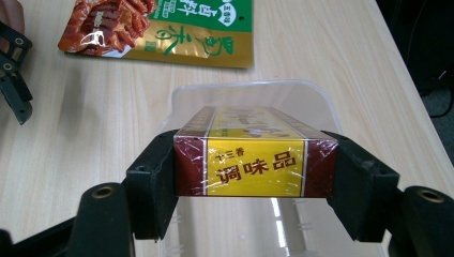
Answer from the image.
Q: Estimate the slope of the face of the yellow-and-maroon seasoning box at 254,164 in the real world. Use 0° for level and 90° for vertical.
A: 34°
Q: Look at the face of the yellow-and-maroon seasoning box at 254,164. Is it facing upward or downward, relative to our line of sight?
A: down
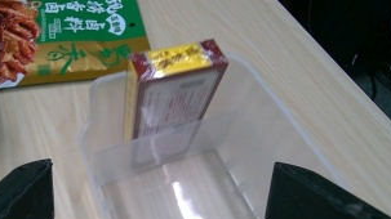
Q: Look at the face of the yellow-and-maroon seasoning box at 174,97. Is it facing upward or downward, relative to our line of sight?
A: down
